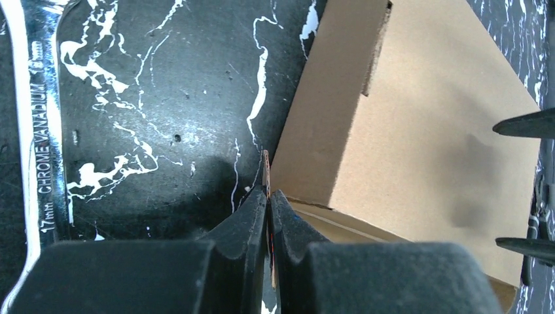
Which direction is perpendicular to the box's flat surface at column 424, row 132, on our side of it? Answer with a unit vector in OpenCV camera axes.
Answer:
(0.54, -0.01, -0.84)
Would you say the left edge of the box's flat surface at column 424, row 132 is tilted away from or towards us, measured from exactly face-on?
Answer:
towards us
